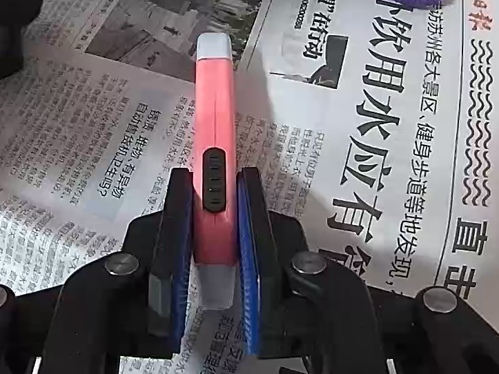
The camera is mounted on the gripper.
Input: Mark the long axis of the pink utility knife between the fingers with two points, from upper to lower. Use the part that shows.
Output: (214, 33) and (216, 309)
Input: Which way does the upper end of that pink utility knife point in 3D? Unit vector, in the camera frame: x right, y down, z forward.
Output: [-0.04, -0.95, 0.30]
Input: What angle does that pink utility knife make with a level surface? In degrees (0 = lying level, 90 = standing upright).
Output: 0°
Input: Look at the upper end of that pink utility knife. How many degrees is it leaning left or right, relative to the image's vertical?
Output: left by 1°
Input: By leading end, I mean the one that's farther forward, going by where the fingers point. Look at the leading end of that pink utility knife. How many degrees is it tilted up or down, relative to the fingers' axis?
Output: up by 42°
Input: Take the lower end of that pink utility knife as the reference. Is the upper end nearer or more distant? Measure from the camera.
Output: more distant
